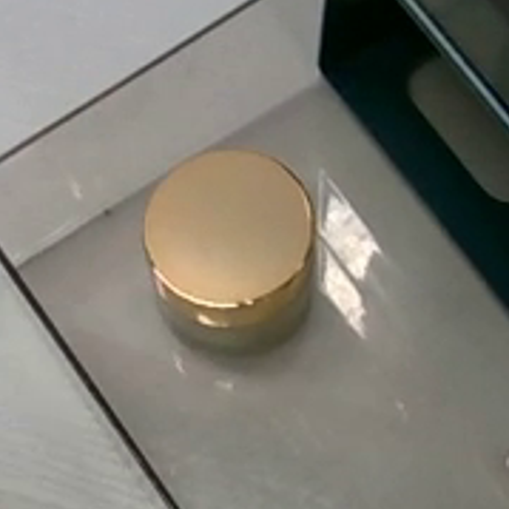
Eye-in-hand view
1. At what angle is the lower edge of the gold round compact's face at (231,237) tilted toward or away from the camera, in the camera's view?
24 deg toward the camera
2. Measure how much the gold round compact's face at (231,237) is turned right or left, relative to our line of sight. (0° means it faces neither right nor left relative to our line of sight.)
1 deg right
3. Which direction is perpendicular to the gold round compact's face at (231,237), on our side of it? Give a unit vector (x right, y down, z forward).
(0.03, -0.40, -0.92)
